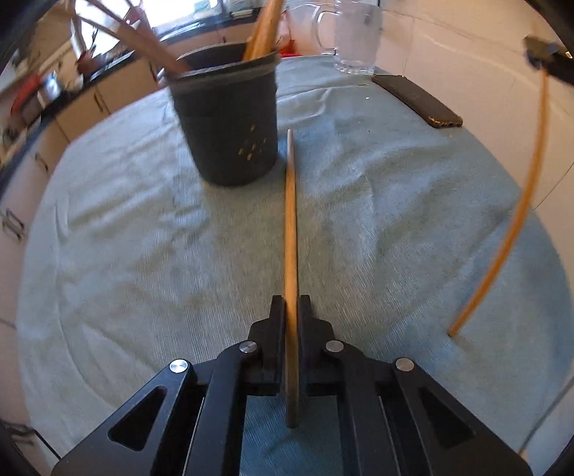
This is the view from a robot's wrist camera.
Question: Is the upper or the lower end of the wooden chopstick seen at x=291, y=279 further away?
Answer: Upper

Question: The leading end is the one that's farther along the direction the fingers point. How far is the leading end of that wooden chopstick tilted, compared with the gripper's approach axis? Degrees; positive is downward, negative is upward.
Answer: -45

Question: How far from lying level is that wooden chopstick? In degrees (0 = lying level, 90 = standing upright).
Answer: 2°

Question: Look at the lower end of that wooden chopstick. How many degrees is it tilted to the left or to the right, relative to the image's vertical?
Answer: 0°

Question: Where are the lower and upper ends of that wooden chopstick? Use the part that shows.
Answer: x=292, y=427 and x=290, y=129

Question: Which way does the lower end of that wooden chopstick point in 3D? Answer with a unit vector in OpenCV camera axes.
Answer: x=0.00, y=0.86, z=-0.52

